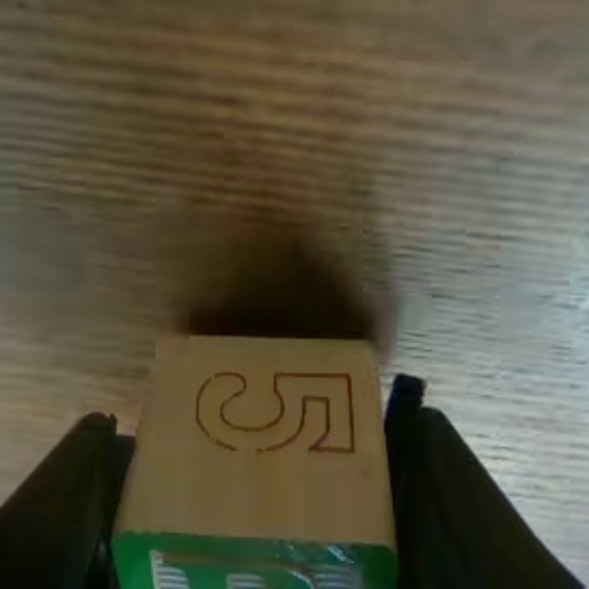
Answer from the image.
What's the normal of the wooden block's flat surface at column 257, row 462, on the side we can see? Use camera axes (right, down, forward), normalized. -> x=0.04, y=-0.71, z=-0.71
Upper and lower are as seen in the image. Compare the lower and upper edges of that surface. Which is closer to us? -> Lower.
